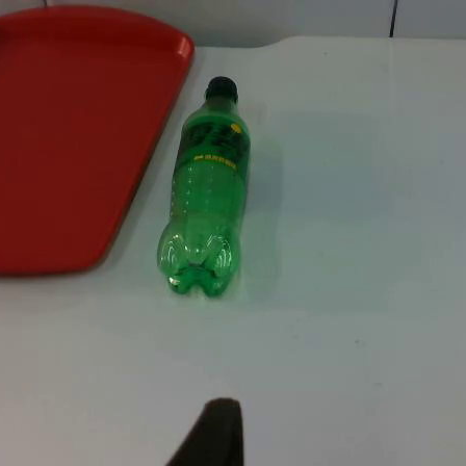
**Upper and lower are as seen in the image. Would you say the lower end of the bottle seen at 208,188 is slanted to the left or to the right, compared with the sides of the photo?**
Left

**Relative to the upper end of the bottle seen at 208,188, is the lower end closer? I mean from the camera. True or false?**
True

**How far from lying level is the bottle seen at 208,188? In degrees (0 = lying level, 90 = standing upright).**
6 deg

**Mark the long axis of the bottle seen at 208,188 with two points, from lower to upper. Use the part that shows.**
192,294 and 225,77

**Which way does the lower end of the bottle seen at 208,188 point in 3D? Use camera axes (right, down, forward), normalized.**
x=-0.10, y=0.80, z=-0.59

